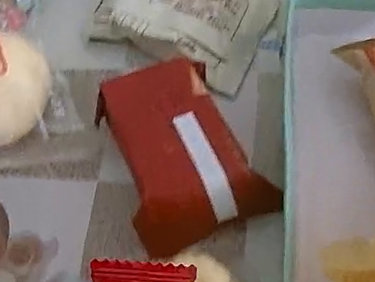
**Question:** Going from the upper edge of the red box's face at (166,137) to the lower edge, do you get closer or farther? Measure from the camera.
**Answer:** closer

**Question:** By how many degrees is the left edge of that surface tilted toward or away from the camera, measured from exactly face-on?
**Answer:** away by 7°

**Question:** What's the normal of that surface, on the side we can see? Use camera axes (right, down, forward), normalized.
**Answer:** (-0.06, -0.52, -0.85)

